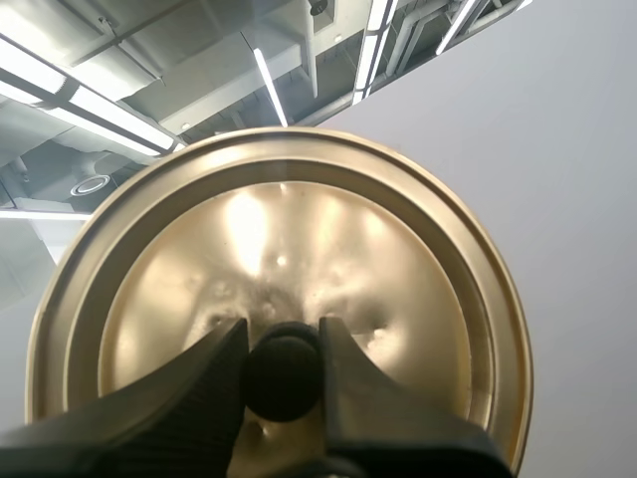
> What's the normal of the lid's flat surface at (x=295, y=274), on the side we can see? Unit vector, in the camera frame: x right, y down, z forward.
(0.05, -0.13, -0.99)
